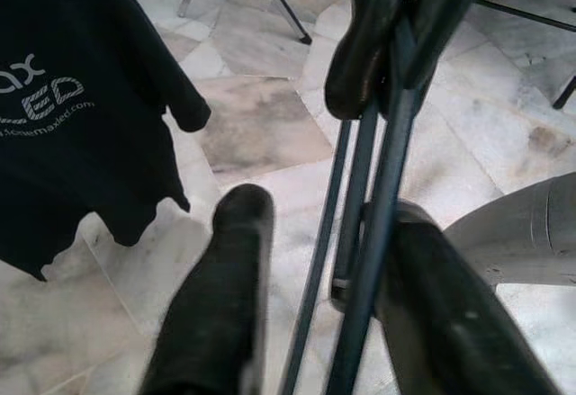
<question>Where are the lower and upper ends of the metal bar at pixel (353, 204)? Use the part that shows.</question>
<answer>(335, 308) and (371, 99)</answer>
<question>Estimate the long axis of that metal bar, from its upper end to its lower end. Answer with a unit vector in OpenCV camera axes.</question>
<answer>x=-0.22, y=0.93, z=-0.30</answer>
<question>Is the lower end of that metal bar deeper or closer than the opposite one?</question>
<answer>Closer.</answer>
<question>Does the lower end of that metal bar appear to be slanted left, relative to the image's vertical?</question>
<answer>Yep.</answer>
